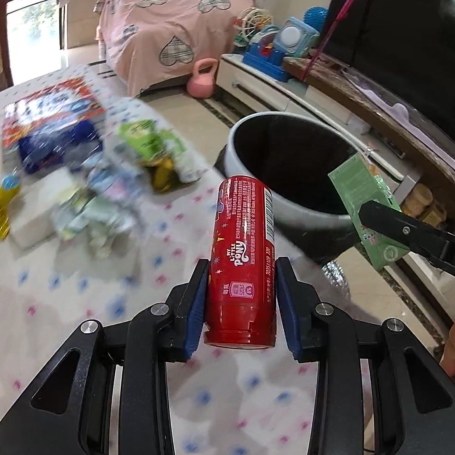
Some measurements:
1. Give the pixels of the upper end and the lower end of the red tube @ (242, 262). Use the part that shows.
(246, 176) and (238, 348)
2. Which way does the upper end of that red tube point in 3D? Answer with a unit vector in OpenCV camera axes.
(0.08, -0.87, 0.49)
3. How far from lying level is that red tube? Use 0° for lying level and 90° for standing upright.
5 degrees
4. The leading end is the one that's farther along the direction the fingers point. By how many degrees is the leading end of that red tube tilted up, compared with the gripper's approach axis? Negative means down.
39
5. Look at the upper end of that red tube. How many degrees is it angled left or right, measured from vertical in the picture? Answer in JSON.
{"direction": "right", "degrees": 3}
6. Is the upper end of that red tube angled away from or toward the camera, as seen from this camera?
Away
